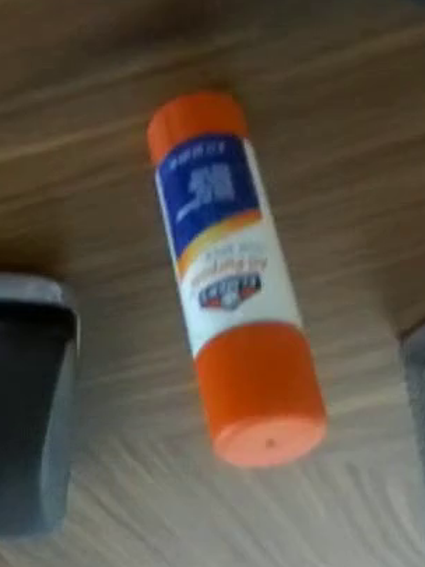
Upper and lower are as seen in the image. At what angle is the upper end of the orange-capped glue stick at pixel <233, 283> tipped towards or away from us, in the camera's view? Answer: away by 35 degrees
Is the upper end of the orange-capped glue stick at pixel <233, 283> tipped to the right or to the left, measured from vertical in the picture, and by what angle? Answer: left by 13 degrees
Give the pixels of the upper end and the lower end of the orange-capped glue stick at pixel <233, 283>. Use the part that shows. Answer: <188, 94> and <276, 465>
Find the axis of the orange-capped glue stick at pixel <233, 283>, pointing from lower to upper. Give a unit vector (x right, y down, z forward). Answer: [-0.19, -0.81, 0.55]
